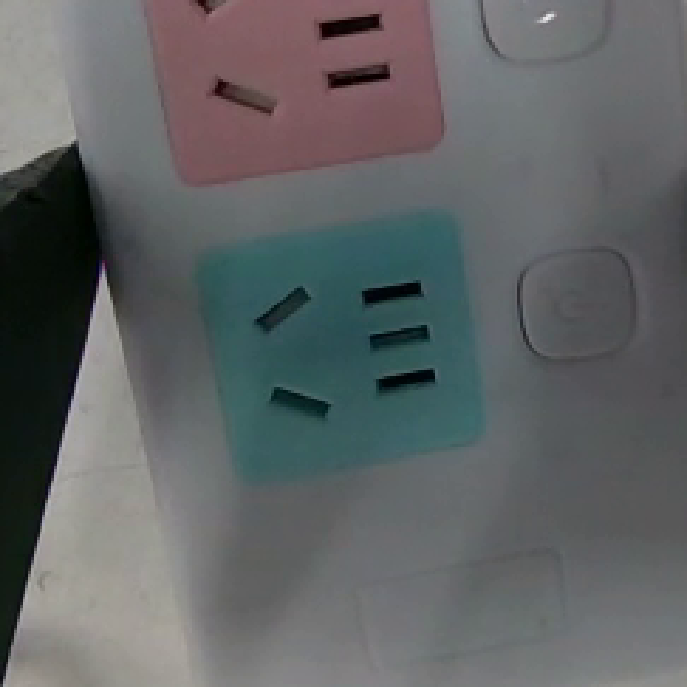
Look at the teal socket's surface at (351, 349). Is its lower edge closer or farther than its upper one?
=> farther
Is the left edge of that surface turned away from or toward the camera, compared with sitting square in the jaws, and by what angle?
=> 5° toward
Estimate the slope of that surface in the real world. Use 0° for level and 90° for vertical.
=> 7°
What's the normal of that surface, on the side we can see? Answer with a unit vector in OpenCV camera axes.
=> x=0.00, y=0.44, z=-0.90
